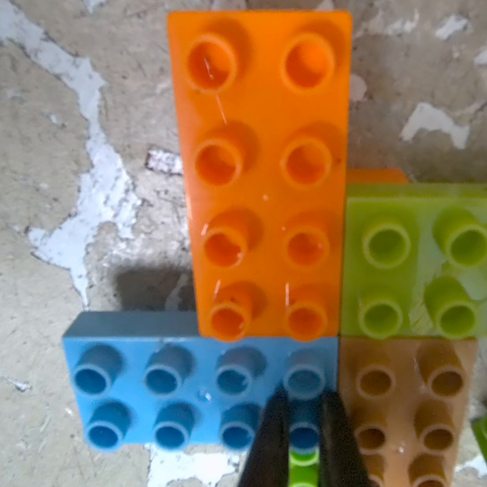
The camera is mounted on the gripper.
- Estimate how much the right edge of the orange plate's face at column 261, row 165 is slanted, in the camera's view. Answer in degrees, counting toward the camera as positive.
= 5
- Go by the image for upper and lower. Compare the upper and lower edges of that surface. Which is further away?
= lower
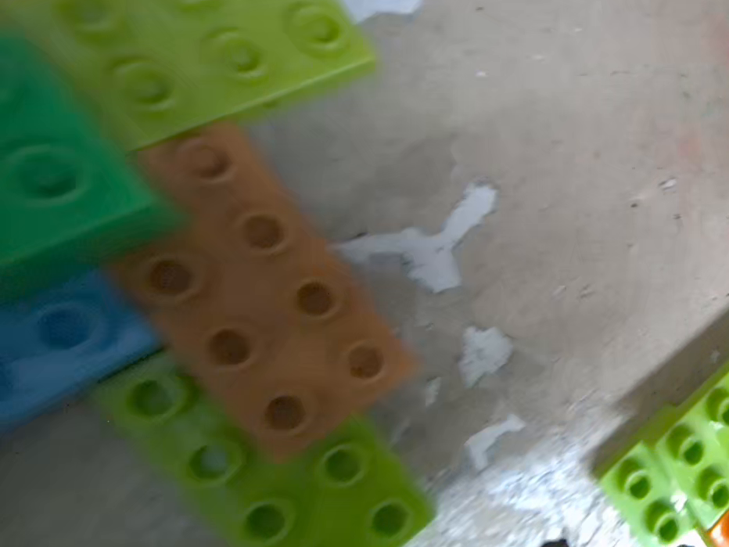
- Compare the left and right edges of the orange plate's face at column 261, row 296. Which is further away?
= left
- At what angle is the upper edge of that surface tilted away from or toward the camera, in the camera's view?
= away by 4 degrees
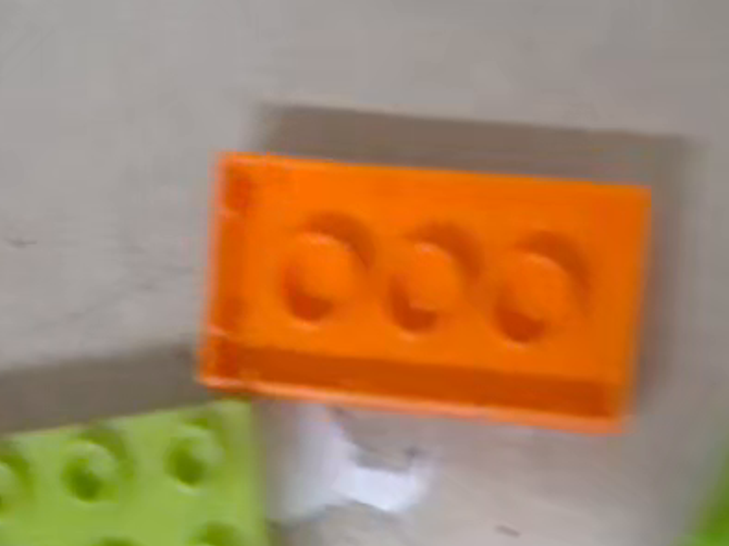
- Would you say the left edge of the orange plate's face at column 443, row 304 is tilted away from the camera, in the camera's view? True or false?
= true
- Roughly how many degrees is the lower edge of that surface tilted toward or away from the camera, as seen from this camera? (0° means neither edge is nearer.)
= toward by 8 degrees
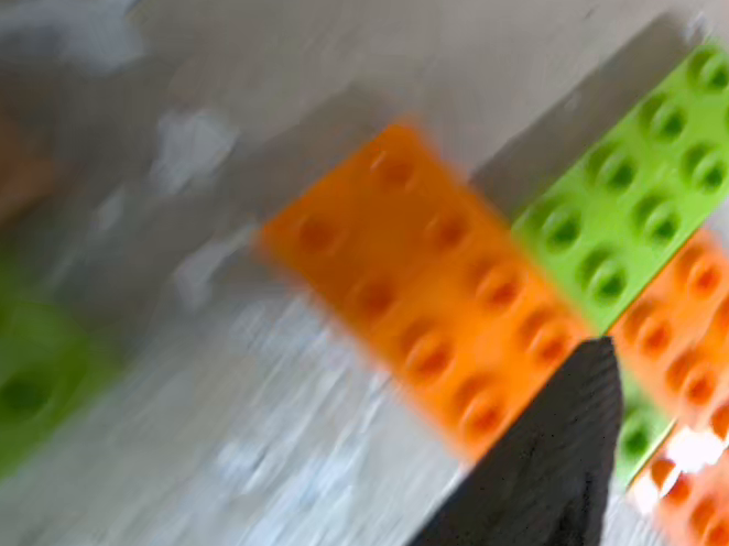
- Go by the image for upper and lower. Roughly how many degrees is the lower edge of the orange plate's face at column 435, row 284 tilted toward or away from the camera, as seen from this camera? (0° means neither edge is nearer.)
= away by 7 degrees
